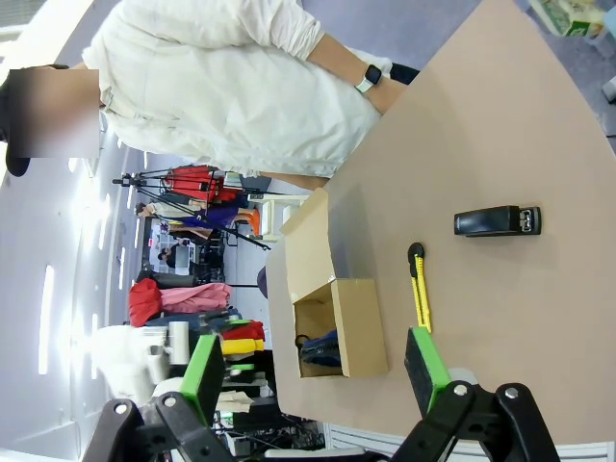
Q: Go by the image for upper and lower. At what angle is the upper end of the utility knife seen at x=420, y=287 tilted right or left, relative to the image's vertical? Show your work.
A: Ends: upper x=413, y=242; lower x=425, y=333
Result: Left by 7°.
